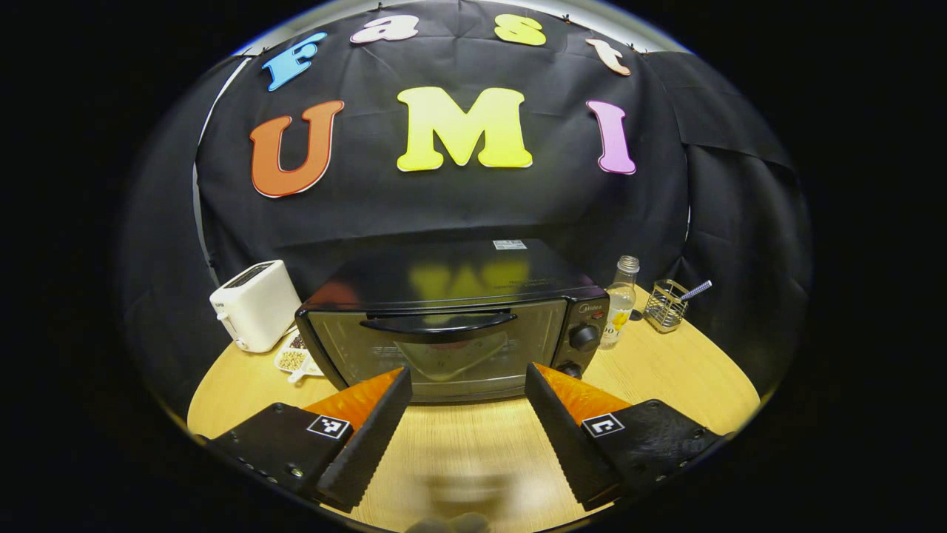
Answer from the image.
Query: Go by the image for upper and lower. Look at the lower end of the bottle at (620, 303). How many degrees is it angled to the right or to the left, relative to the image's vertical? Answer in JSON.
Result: {"direction": "left", "degrees": 12}
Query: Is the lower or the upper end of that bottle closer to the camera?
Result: upper
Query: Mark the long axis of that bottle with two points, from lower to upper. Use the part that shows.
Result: (607, 350) and (628, 255)
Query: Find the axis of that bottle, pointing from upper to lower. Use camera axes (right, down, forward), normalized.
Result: x=-0.02, y=0.98, z=0.18
